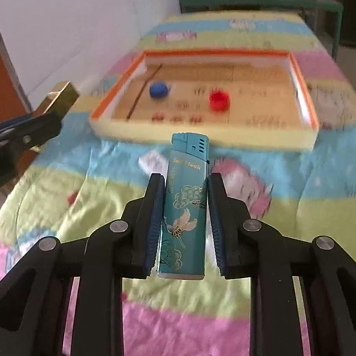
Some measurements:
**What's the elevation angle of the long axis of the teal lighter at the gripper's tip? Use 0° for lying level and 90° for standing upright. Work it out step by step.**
Ends: lower (181, 279); upper (188, 132)
Axis, upper to lower (right, down, forward): (-0.07, 0.92, -0.40)
Up: (-0.14, -0.60, -0.79)
Result: 13°.

